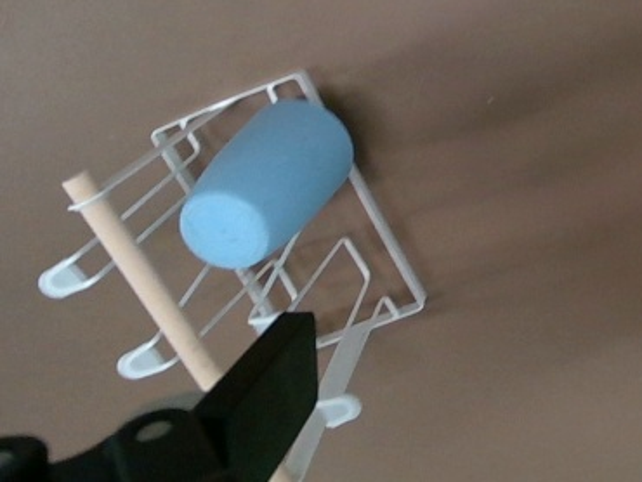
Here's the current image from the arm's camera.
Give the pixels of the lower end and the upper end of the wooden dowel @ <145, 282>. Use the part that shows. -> <214, 384> and <73, 176>
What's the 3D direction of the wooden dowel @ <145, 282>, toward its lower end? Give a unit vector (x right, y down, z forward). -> [0.47, 0.81, 0.36]
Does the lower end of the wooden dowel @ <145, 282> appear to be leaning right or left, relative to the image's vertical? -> right
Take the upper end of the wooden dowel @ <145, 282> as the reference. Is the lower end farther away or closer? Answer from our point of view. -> farther away
